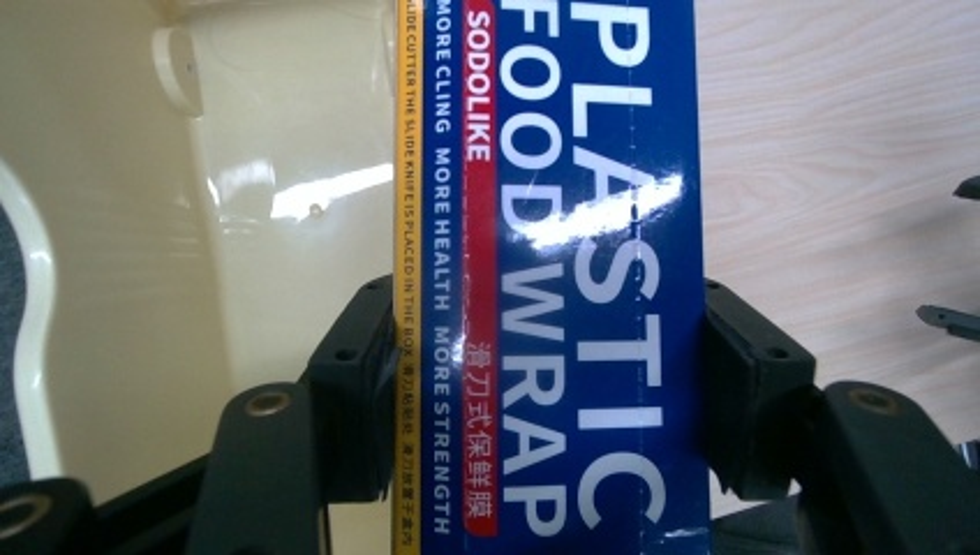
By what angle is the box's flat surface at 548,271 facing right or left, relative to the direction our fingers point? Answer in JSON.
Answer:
{"direction": "right", "degrees": 5}
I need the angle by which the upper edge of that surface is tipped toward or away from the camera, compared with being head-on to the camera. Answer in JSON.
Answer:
{"direction": "away", "degrees": 6}
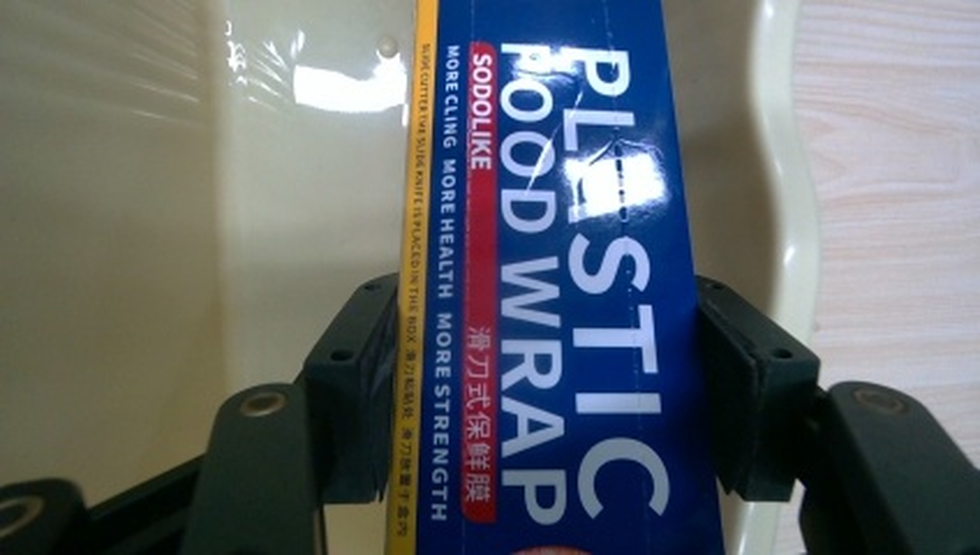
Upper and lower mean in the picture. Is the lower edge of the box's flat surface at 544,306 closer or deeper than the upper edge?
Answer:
Closer
